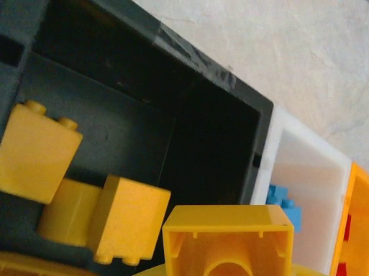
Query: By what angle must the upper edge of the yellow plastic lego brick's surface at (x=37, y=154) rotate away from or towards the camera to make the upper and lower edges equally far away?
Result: turn it away from the camera by 4 degrees
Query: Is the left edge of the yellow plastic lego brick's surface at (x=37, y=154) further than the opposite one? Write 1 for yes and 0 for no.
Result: 0
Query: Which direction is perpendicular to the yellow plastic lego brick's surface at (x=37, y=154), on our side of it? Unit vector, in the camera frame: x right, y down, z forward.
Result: [0.59, 0.02, -0.81]
